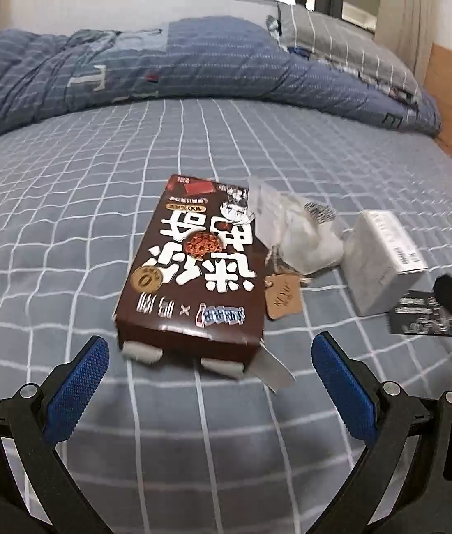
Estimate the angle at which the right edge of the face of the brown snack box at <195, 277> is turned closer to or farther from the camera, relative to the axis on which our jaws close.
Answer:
5° farther from the camera.
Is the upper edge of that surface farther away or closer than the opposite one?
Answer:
Farther away.
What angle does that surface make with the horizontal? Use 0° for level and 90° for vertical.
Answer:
6°.
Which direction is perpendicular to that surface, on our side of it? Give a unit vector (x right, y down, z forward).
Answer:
(0.15, -0.58, -0.80)
